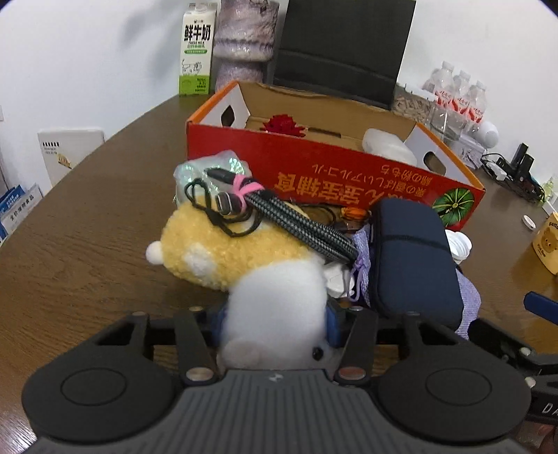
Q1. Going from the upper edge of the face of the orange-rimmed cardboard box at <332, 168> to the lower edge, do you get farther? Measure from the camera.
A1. Yes.

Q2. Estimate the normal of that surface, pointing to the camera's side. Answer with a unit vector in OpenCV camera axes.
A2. (-0.06, 0.69, -0.72)

